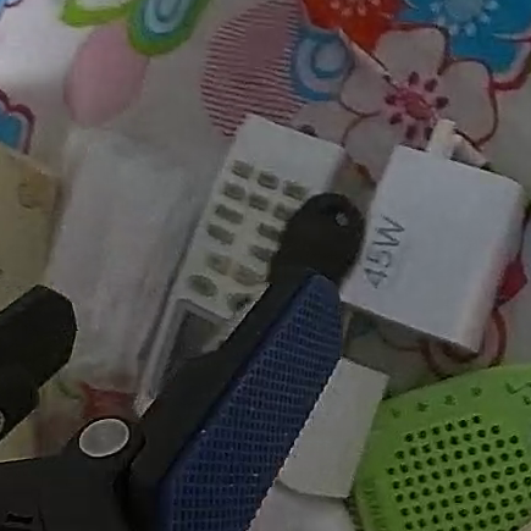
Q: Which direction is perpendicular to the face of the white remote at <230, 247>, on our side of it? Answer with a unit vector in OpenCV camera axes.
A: x=-0.46, y=-0.21, z=-0.86
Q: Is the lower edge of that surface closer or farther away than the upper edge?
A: Closer
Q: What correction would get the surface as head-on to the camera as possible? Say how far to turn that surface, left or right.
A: Turn it right by 31 degrees
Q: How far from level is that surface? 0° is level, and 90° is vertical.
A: 0 degrees
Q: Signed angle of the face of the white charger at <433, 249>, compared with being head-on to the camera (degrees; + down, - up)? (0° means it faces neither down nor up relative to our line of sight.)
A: -13
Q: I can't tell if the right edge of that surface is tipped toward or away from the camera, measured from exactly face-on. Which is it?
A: Toward
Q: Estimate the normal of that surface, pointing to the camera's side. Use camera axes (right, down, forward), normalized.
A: x=-0.40, y=-0.21, z=-0.89
